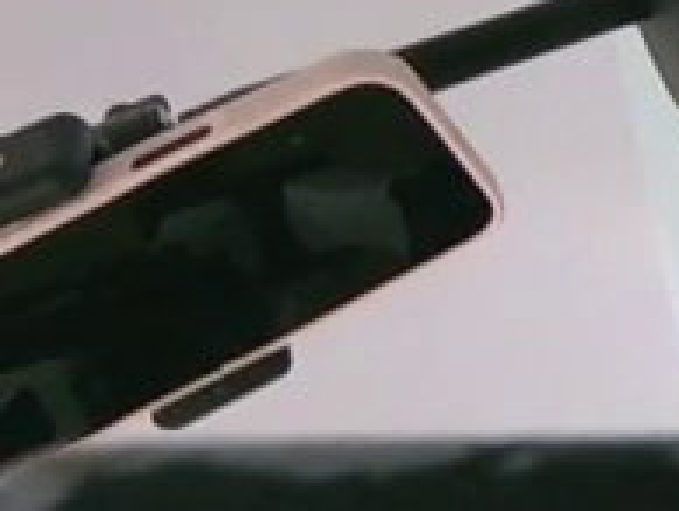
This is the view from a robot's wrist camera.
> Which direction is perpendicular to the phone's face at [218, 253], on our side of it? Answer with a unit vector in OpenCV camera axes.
[0.16, 0.68, -0.72]
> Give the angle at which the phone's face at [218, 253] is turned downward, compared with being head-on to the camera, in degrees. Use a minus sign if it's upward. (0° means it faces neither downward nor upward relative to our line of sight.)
43
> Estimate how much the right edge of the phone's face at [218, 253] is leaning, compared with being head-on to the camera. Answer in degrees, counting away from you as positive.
8
